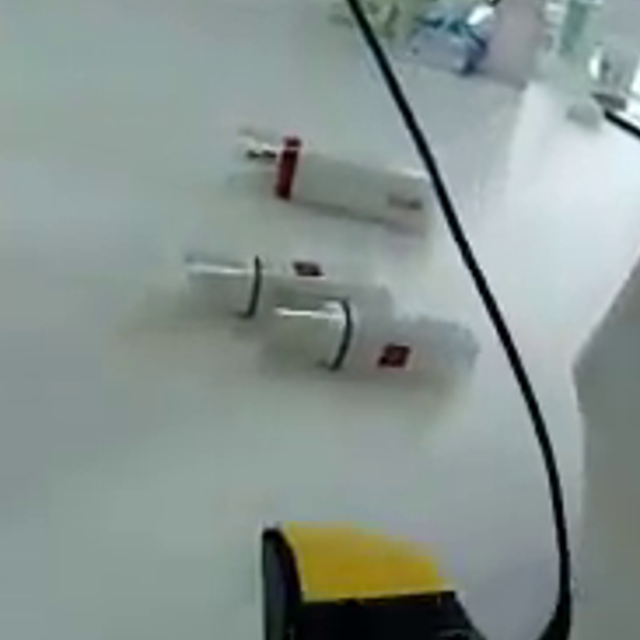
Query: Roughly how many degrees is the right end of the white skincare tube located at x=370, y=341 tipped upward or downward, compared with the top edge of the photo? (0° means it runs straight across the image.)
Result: 7° down.
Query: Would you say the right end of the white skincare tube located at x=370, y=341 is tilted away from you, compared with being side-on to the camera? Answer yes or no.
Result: Yes.
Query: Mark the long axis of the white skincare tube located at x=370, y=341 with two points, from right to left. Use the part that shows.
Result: x=477, y=352 and x=263, y=328
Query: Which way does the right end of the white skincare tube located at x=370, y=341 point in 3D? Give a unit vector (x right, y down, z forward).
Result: x=0.97, y=0.13, z=0.21
